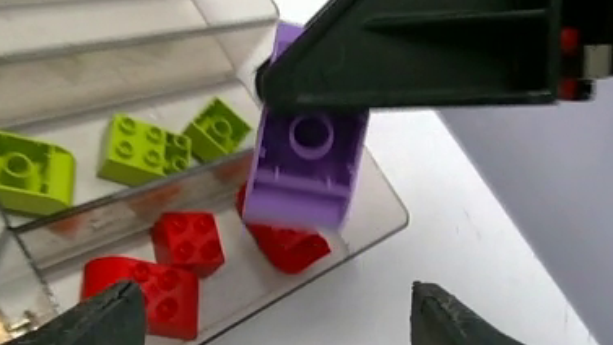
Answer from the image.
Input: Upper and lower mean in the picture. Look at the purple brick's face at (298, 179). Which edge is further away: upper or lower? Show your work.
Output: Normal (right, down, forward): (0.01, 0.24, -0.97)
Result: The lower edge.
